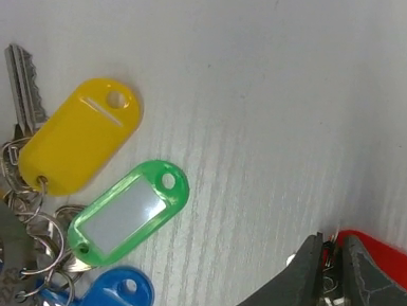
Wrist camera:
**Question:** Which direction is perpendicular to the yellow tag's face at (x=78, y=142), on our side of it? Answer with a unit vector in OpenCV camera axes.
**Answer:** [-0.08, 0.09, -0.99]

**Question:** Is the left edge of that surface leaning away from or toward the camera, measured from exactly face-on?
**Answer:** away

